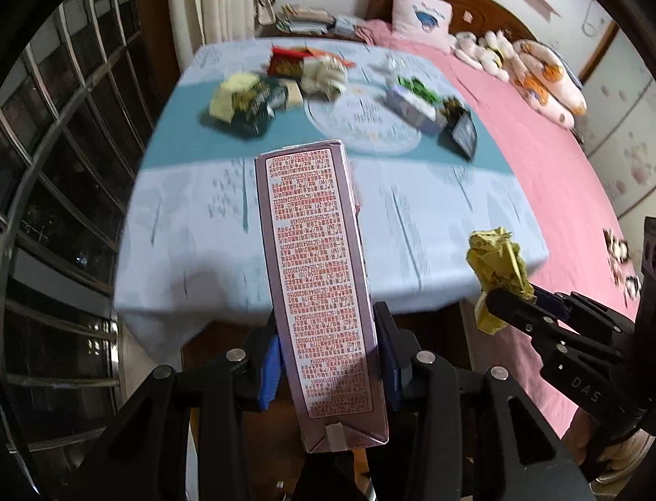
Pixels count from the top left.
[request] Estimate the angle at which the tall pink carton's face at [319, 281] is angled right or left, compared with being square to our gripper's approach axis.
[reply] Left by 1 degree.
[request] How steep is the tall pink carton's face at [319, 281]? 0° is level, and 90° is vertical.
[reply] 21 degrees.
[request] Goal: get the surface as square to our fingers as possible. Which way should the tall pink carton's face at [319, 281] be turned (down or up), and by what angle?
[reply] Turn it down by 20 degrees.
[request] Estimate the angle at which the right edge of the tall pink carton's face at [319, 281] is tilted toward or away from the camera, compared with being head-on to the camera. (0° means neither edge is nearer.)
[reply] Toward by 2 degrees.
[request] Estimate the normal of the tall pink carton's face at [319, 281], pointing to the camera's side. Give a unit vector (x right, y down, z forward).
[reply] [0.01, -0.06, -1.00]
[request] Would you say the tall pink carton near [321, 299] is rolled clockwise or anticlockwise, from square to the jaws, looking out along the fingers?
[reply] Anticlockwise.
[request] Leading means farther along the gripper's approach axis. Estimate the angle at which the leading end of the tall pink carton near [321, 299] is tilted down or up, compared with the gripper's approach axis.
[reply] Up by 70 degrees.
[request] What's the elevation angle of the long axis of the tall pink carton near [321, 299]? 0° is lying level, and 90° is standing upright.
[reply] 17 degrees.
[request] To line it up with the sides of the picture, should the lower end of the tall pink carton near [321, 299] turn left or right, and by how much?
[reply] Turn it left by 9 degrees.
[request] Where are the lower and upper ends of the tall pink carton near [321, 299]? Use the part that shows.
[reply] [347, 450] and [298, 144]
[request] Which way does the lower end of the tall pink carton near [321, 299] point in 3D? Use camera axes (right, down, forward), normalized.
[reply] [0.16, 0.99, -0.06]
